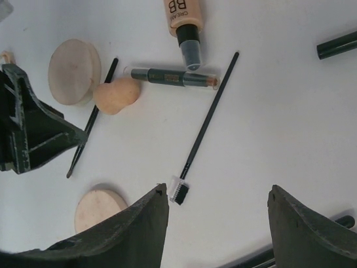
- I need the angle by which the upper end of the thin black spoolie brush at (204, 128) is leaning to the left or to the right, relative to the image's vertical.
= 24 deg to the right.
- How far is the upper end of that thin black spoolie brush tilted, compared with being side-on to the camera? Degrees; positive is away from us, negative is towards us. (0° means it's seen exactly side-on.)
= -7
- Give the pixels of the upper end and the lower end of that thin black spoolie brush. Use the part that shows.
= (238, 51) and (171, 201)
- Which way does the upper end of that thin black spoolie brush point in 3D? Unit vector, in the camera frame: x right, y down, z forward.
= [0.39, -0.91, -0.17]
